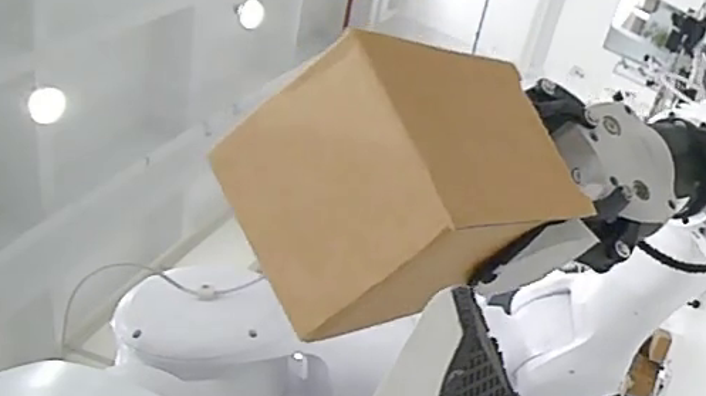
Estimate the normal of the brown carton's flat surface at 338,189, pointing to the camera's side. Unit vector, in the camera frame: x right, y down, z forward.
x=-0.58, y=-0.07, z=-0.81
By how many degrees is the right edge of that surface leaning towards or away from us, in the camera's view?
36 deg towards
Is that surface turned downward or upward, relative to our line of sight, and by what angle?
6 deg up
